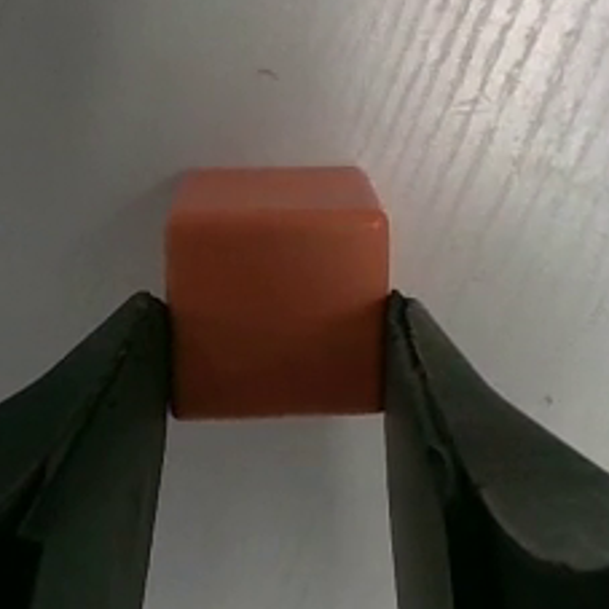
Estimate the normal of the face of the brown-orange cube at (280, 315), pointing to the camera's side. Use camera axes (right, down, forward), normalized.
x=0.04, y=0.25, z=-0.97
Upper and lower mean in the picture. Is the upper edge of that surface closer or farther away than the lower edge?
Closer.
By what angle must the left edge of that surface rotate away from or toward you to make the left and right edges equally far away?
Turn it 1 degree away from me.
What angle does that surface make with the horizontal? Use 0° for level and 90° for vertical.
5 degrees.
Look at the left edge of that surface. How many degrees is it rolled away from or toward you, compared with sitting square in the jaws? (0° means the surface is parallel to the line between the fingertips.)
4 degrees toward.
